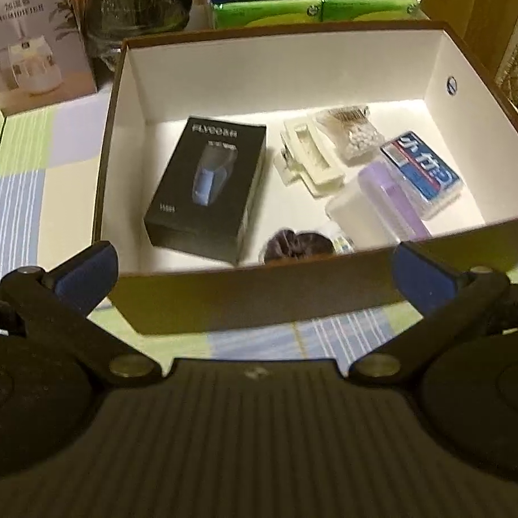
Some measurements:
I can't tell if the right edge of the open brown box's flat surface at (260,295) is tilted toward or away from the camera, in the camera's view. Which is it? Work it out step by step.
Normal (right, down, forward): x=0.13, y=0.89, z=-0.43
Result: away
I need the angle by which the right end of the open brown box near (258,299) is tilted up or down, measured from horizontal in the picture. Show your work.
Ends: right (405,272); left (111,312)
Result: up by 8 deg
